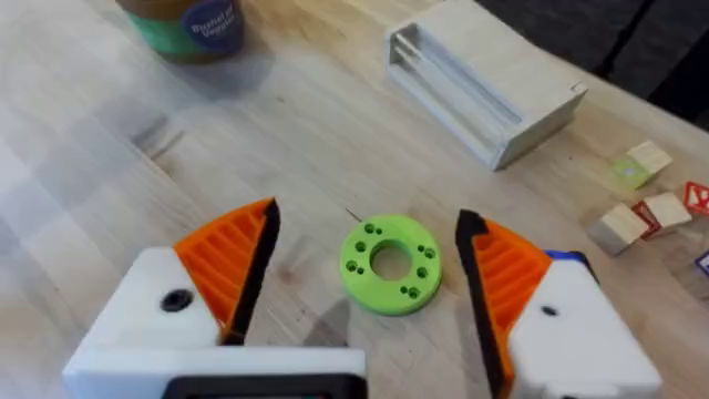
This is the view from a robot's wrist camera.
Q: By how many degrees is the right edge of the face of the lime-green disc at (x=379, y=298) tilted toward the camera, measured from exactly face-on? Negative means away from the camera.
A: 0
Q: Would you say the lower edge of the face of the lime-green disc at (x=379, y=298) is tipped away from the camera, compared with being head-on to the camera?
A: Nope.
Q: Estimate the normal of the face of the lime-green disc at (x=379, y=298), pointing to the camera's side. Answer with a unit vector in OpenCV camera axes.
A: (-0.05, -0.45, -0.89)
